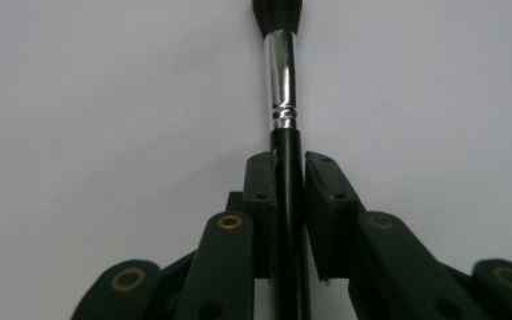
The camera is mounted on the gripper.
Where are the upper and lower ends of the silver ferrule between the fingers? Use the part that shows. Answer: (279, 30) and (284, 128)
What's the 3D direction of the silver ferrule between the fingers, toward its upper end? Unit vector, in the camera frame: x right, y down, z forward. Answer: x=-0.03, y=-0.97, z=0.24
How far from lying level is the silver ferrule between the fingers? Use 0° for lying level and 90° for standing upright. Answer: 5°
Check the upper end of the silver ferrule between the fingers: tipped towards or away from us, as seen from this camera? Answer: Away
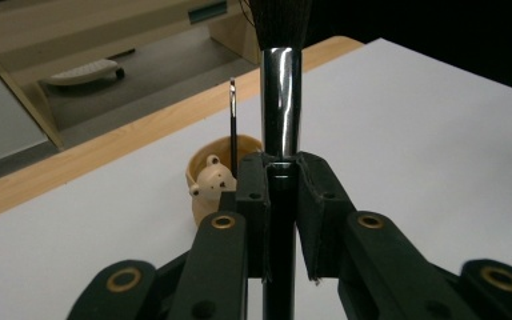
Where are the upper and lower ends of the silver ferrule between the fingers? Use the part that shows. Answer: (282, 48) and (279, 159)
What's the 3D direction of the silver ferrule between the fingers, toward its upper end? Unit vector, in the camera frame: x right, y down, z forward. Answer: x=0.02, y=-0.99, z=-0.11
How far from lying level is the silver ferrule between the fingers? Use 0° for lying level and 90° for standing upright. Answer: 50°
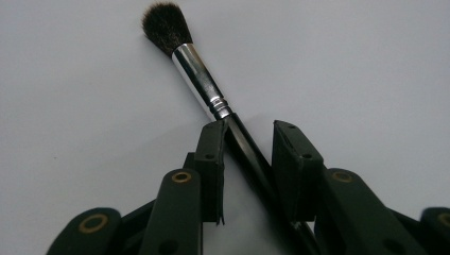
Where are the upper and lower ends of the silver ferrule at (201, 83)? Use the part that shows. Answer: (178, 47) and (223, 117)
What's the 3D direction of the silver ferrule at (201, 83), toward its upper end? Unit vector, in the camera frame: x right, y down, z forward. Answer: x=-0.52, y=-0.82, z=0.23
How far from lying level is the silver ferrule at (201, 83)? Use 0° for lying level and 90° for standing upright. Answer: 4°
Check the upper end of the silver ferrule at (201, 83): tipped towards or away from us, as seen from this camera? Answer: Away
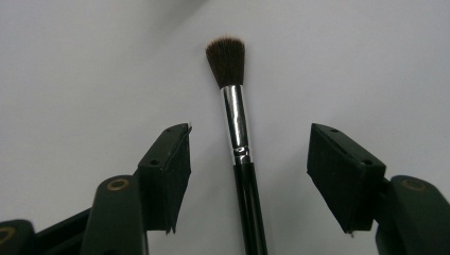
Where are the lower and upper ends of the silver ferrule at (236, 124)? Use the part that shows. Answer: (243, 164) and (230, 85)
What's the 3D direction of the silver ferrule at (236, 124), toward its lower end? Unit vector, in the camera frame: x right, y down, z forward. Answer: x=0.16, y=0.97, z=-0.17
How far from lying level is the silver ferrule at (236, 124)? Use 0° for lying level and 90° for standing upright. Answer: 0°
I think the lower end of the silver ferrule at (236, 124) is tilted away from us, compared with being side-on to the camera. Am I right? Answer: No
